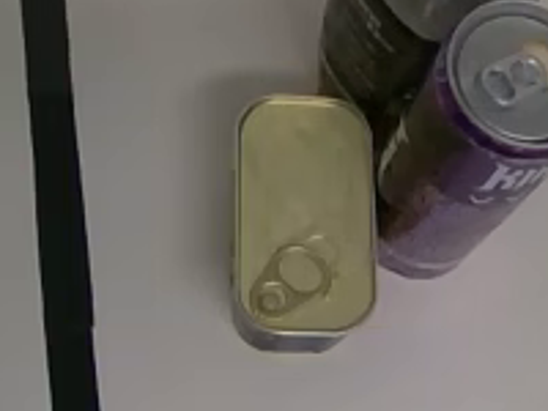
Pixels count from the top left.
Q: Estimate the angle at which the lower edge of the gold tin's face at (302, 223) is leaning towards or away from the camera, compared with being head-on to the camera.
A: 17° towards the camera
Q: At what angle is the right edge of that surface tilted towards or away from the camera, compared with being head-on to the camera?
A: 7° away from the camera
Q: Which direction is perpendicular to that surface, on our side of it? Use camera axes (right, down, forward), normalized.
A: [0.10, -0.30, -0.95]
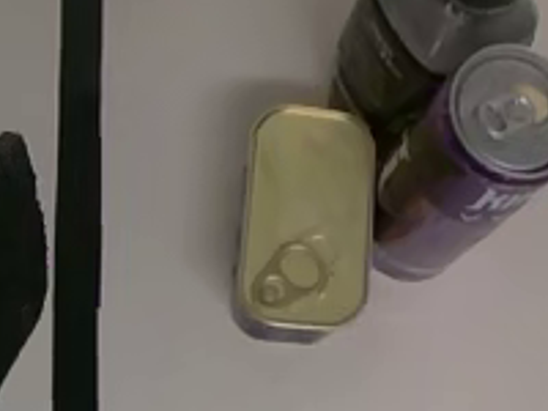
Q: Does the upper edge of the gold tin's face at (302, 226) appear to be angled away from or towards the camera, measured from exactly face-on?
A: Away from the camera
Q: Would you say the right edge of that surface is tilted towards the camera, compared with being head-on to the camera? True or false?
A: False
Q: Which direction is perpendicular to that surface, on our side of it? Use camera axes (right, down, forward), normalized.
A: [0.13, -0.28, -0.95]
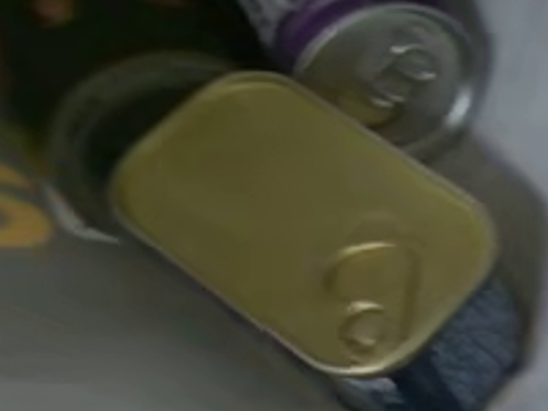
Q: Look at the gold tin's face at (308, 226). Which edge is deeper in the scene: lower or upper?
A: The upper edge
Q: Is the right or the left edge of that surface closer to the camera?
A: The right edge
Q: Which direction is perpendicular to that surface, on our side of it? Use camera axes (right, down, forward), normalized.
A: [-0.41, -0.56, -0.72]
